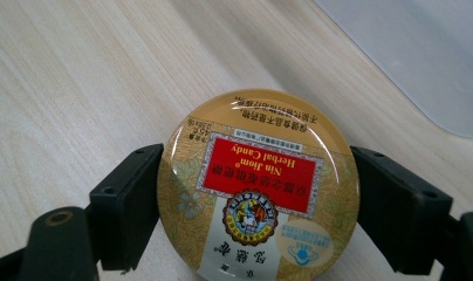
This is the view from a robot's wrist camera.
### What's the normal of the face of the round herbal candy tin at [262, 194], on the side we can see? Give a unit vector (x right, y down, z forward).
x=0.03, y=-0.21, z=-0.98

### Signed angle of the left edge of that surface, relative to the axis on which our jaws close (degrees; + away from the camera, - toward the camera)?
0

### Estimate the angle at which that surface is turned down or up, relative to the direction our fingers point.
30° up

